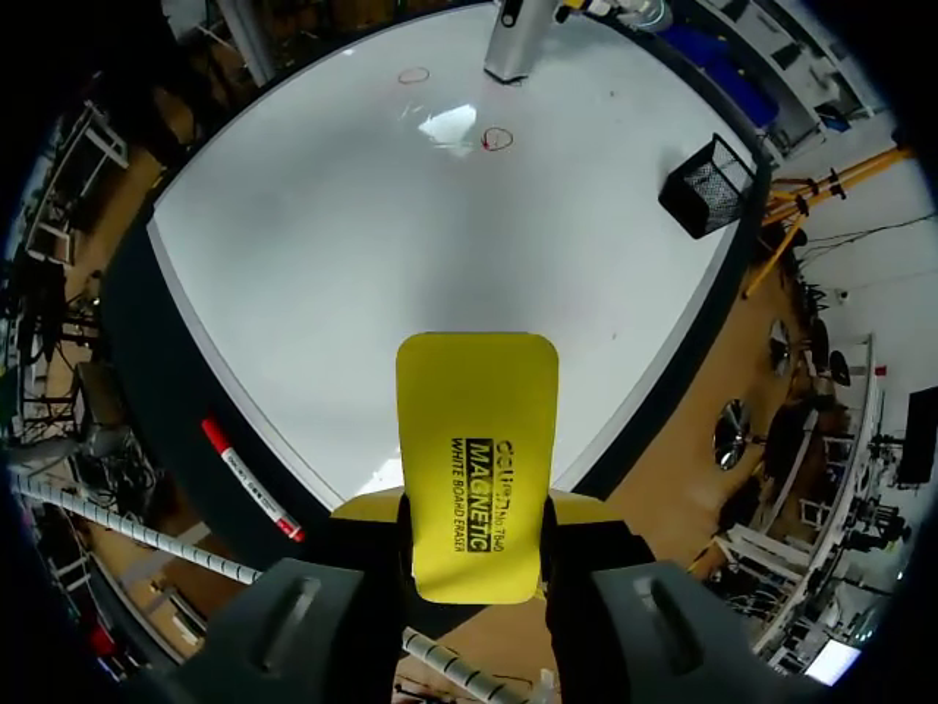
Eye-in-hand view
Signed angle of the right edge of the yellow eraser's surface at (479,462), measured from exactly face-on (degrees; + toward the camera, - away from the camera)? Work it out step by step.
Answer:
Normal (right, down, forward): (-0.05, 0.00, -1.00)
Result: 1
